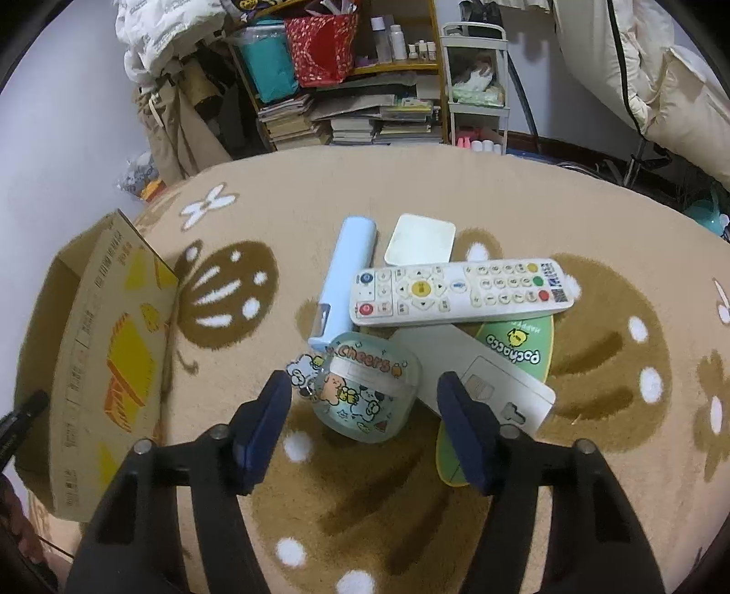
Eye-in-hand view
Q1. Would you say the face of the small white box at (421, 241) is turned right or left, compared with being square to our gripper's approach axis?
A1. left

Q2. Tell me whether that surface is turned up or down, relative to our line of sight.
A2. up

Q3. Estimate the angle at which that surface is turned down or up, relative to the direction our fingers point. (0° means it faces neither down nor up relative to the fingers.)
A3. up by 42°

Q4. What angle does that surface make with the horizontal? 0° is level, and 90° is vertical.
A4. 4°

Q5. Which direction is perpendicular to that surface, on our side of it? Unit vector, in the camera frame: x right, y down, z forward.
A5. [-0.13, -0.47, -0.87]

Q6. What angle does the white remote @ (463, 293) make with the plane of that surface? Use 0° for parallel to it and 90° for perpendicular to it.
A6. 1°

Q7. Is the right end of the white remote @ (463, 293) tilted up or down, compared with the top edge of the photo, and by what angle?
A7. up by 5°

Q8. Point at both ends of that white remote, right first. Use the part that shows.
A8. (576, 283) and (348, 303)

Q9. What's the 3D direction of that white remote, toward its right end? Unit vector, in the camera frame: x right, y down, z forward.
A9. [0.99, -0.09, -0.12]

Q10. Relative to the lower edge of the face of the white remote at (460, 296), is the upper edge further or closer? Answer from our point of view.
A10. further

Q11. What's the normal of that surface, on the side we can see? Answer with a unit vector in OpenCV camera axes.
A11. [-0.15, -0.54, -0.83]

